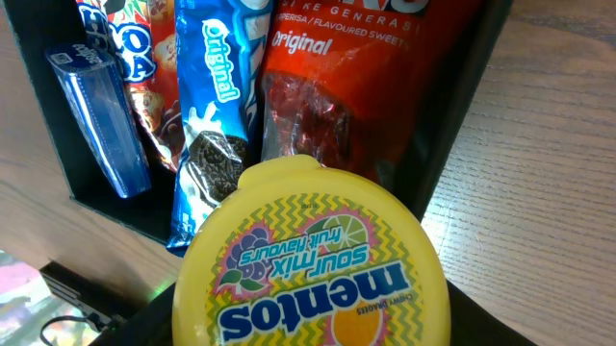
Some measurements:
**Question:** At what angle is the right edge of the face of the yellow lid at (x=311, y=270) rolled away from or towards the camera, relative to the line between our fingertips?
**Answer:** towards by 1 degree

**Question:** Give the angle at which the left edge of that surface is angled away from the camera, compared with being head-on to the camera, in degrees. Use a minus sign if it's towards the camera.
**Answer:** 0

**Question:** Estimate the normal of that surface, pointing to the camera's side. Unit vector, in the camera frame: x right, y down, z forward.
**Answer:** [0.00, -0.35, -0.94]

